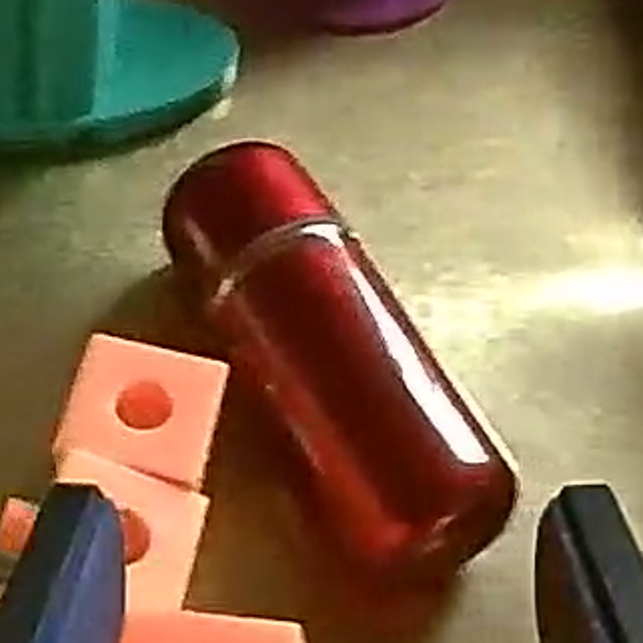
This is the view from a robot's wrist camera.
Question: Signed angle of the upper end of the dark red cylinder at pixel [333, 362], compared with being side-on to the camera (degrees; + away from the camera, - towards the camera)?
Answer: 23

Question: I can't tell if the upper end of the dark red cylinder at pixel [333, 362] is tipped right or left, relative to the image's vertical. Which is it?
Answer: left

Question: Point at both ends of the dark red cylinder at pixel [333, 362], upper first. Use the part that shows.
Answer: [213, 152] and [455, 570]

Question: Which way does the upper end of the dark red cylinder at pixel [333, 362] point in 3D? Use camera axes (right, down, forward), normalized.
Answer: (-0.46, -0.79, 0.41)

